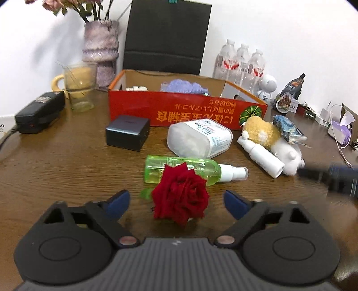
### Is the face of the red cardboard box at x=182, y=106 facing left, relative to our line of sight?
no

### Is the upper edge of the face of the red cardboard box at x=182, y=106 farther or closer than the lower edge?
closer

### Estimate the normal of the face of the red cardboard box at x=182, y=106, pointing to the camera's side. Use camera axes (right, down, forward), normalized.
(0.18, 0.62, -0.77)

